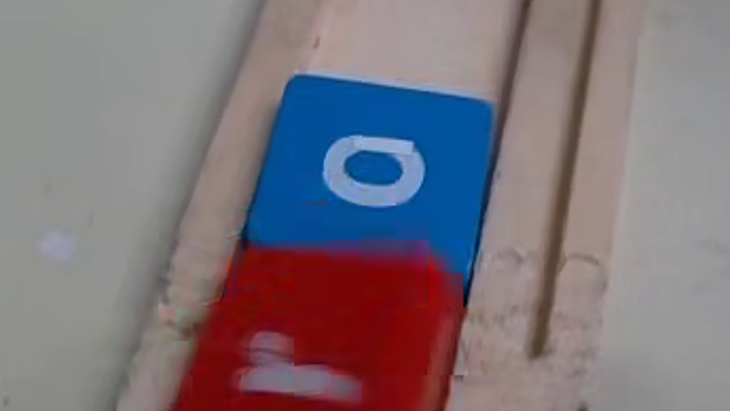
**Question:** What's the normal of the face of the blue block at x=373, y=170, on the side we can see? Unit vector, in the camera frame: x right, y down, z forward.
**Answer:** [0.02, -0.62, -0.78]

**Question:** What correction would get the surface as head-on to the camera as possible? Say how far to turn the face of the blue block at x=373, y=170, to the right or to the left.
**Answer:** turn it left by 2°

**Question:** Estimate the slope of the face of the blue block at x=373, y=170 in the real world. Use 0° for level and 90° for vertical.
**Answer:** 4°

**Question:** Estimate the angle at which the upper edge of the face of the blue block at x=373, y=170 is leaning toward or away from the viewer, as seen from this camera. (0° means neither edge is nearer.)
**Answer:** away by 41°

